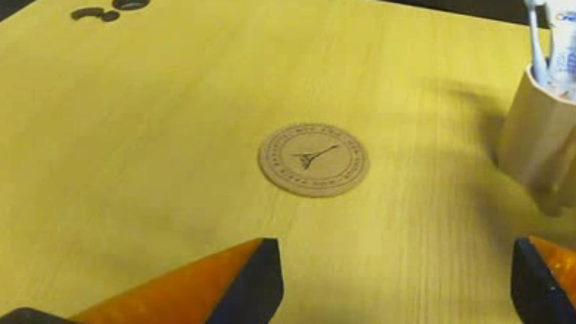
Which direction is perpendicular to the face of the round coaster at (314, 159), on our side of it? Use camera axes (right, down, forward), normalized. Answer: (0.00, -0.69, -0.73)
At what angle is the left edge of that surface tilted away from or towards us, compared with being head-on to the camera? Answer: 3 degrees towards us
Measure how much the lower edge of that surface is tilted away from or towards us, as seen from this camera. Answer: 44 degrees towards us
